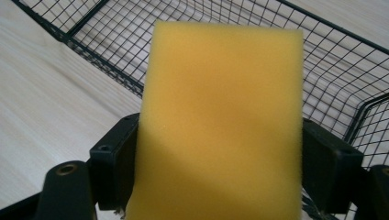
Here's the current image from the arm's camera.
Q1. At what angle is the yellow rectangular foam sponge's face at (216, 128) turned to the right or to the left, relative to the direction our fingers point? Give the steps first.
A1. Normal (right, down, forward): (-0.04, -0.11, -0.99)
Fingers: (-0.01, -0.31, 0.95)
Result: Left by 3 deg.

